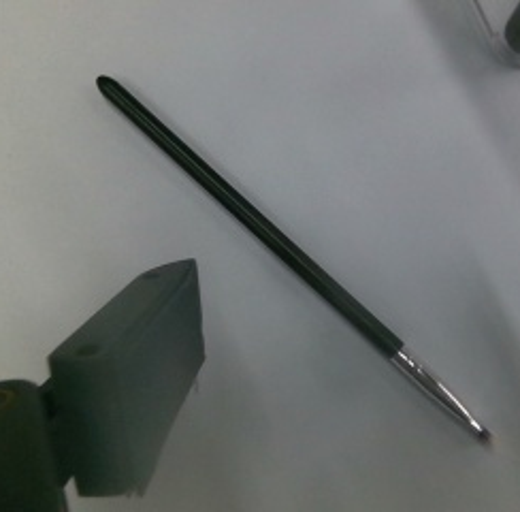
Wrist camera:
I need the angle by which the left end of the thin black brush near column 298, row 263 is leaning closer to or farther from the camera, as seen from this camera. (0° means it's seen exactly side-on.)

6 degrees farther

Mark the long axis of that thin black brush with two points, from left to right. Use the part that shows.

column 99, row 77 and column 489, row 438

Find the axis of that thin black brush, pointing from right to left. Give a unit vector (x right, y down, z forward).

x=-0.72, y=-0.68, z=0.15

